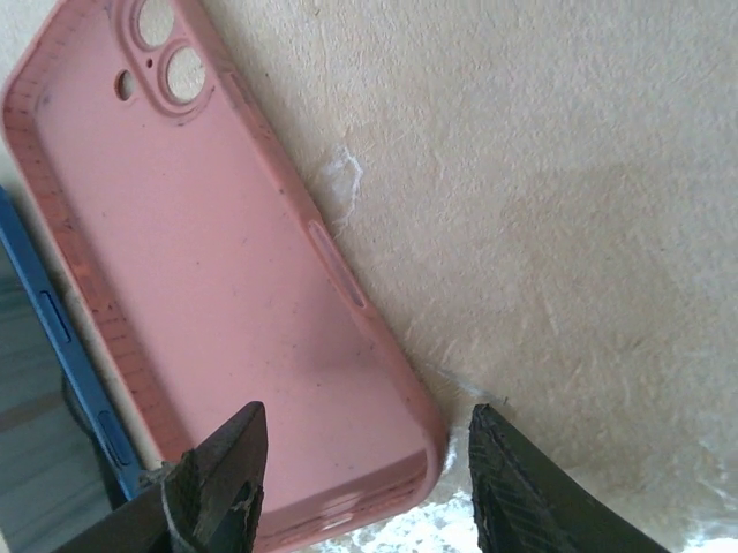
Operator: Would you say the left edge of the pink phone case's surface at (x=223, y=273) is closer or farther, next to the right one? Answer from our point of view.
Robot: farther
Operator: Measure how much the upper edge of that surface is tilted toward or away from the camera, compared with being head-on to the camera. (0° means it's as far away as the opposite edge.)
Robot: 8 degrees toward the camera
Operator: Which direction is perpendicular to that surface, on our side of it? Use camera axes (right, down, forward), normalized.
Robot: (-0.38, 0.11, -0.92)
